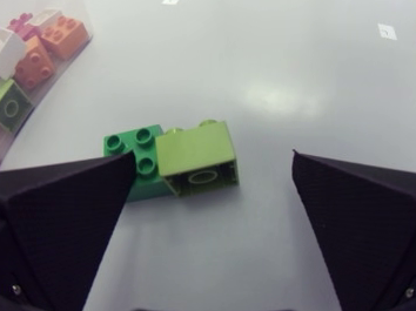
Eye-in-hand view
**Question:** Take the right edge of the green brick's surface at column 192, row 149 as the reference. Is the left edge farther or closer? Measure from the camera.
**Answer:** Farther.

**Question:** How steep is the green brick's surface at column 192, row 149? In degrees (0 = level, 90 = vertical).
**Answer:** 2°.

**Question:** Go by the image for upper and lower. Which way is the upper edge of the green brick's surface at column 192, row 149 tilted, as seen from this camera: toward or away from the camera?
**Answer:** Away from the camera.

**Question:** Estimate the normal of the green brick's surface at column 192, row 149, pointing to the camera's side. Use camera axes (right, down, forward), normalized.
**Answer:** (-0.18, -0.40, -0.90)

